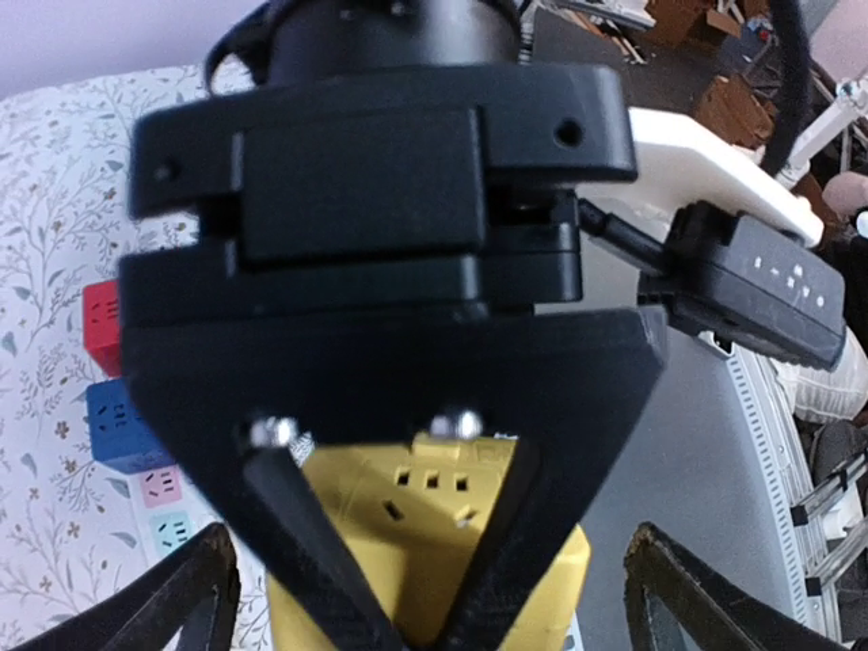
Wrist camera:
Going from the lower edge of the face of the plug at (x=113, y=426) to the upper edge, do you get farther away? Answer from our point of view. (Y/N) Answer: Y
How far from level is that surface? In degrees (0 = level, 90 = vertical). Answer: 1 deg
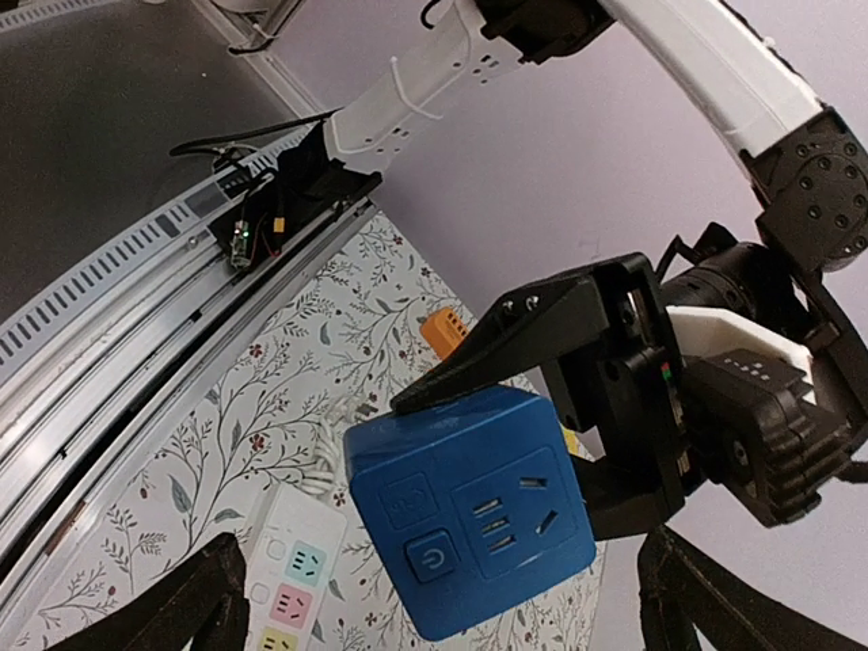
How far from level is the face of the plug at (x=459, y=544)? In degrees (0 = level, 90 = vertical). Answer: 39 deg
